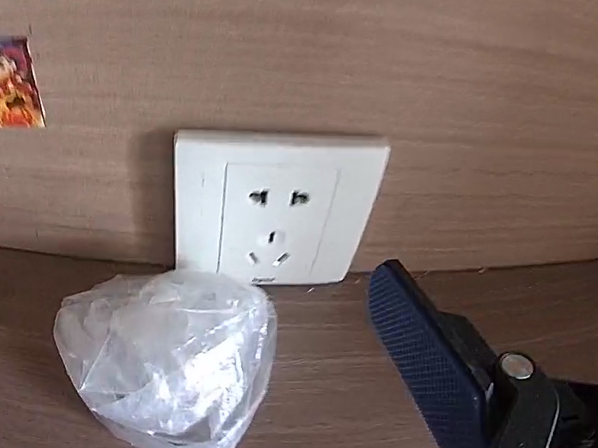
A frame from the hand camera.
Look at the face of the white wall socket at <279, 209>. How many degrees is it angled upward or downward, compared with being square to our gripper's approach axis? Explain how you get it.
Normal (right, down, forward): [0.12, 0.69, -0.71]
Fingers: [-0.24, -0.42, 0.88]
Result: Down by 19 deg
